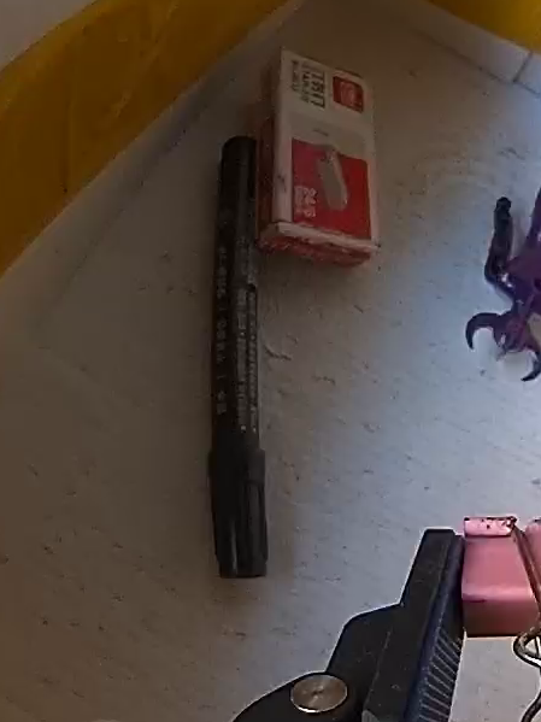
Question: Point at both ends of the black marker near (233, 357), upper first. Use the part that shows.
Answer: (240, 137) and (245, 577)

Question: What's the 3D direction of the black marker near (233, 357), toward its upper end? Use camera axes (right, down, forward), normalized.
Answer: x=-0.03, y=-0.94, z=0.33

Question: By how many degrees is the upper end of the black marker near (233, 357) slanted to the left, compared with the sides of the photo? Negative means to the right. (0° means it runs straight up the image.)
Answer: 1

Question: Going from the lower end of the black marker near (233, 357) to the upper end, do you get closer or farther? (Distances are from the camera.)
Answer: farther

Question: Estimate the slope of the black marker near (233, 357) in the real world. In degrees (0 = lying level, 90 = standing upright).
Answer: 1 deg

